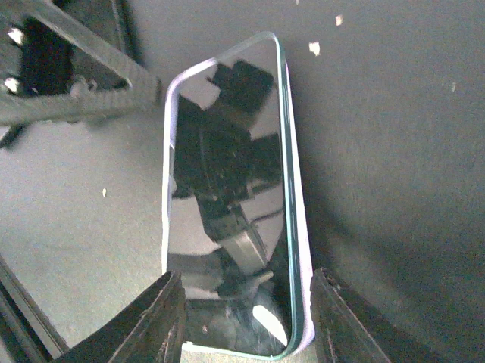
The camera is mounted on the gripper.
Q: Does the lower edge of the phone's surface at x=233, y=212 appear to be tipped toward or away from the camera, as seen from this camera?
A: toward
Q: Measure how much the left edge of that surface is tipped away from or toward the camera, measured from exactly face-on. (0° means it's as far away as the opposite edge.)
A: away by 35 deg
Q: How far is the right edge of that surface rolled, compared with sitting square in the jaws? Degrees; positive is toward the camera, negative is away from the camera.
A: 32
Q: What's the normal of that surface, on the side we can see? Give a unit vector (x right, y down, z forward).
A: (-0.54, -0.25, -0.80)
